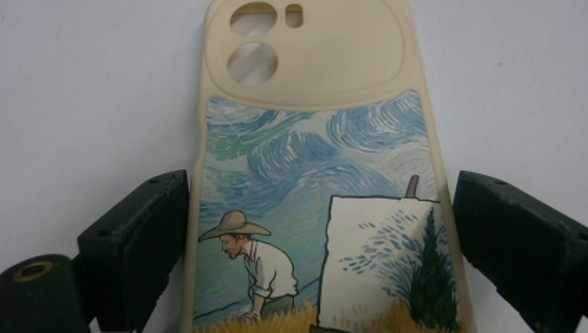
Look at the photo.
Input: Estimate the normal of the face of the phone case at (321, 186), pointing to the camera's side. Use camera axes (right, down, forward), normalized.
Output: (-0.01, -0.37, -0.93)
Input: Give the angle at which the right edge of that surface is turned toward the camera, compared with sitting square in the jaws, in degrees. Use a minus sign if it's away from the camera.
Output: 1
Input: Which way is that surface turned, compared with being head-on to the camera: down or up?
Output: up
